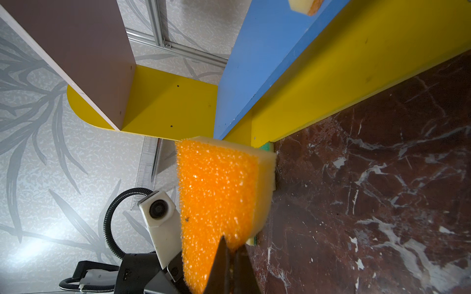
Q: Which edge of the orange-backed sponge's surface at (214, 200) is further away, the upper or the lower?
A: lower
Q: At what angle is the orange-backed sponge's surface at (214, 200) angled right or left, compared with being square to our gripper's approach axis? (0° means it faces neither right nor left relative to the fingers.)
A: left by 43°
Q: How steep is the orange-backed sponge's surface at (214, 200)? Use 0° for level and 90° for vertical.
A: 36°
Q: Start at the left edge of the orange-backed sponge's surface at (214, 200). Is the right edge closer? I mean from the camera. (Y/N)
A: Y
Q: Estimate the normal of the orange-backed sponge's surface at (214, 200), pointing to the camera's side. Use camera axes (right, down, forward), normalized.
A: x=-0.63, y=0.12, z=-0.77
